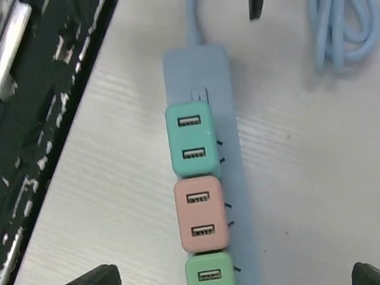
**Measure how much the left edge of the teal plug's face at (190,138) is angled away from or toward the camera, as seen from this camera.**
away from the camera by 3 degrees

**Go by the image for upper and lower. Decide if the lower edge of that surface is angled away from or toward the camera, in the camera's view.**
toward the camera

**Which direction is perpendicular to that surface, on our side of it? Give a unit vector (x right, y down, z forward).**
x=-0.05, y=-0.24, z=-0.97

